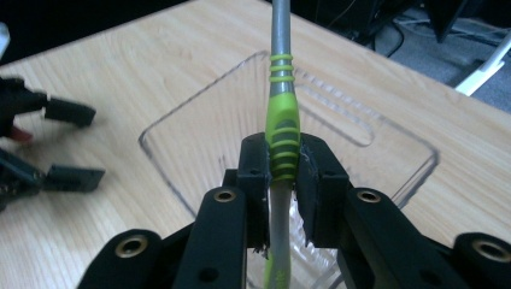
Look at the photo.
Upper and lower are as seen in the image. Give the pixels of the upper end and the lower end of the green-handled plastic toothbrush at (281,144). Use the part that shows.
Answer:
(283,0) and (279,288)
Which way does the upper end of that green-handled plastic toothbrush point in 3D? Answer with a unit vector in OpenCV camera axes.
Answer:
(0.00, -1.00, -0.08)
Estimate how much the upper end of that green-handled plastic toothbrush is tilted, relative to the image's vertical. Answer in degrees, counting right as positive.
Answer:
1
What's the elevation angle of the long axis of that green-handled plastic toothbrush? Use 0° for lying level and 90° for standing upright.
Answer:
44 degrees.
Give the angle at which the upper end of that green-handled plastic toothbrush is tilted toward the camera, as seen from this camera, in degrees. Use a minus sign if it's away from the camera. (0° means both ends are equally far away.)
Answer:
6
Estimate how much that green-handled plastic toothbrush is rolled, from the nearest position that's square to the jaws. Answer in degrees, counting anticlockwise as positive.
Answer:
0
